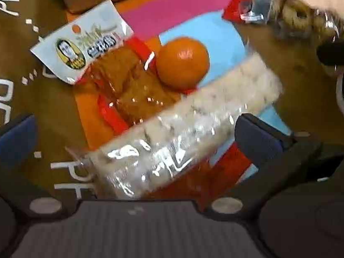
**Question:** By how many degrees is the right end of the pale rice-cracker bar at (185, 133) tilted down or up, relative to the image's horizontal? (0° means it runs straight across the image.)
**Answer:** Up by 34 degrees.

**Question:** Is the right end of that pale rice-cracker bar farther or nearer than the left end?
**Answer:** Farther.

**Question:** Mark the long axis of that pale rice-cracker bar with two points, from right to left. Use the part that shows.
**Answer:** (272, 68) and (94, 191)

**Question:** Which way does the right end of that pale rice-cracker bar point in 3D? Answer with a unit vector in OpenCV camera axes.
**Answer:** [0.78, -0.52, 0.34]

